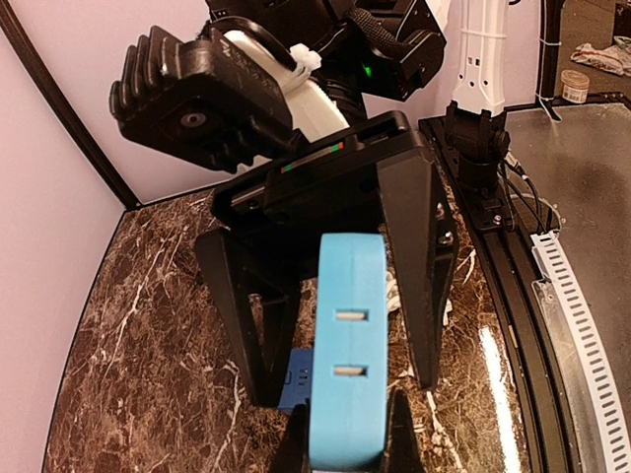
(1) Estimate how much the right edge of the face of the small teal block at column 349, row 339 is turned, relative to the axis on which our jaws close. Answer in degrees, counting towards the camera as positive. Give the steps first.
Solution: Normal (right, down, forward): (-0.07, -0.44, -0.90)
Line between the fingertips: (1.00, -0.02, 0.01)
Result: 4
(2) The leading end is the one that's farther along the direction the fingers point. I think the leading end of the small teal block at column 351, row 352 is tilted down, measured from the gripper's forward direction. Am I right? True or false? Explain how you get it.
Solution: Ends: upper column 351, row 233; lower column 347, row 471
Axis, lower to upper (right, down, forward): (0.03, -0.90, 0.43)
Fingers: (-0.02, -0.40, 0.92)
Result: false
